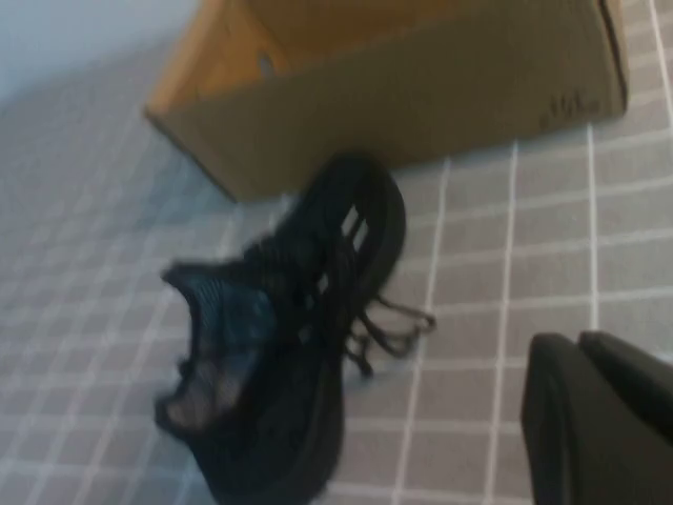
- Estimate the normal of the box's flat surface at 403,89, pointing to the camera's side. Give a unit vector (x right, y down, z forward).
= (-0.14, 0.86, -0.49)
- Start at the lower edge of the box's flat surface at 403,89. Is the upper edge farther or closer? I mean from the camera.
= Closer
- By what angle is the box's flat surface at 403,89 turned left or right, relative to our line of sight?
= Left by 6°
